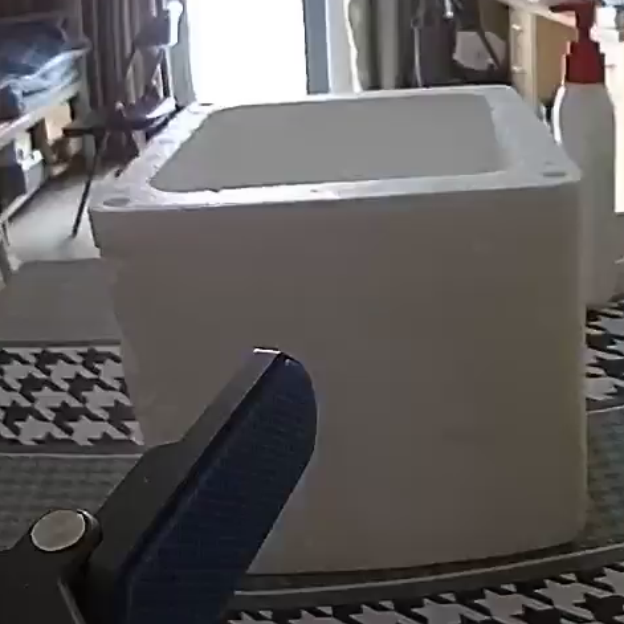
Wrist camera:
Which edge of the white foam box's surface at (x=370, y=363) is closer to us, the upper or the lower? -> upper
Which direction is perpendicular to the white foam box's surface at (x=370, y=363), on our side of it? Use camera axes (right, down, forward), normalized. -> [-0.07, 0.44, -0.89]
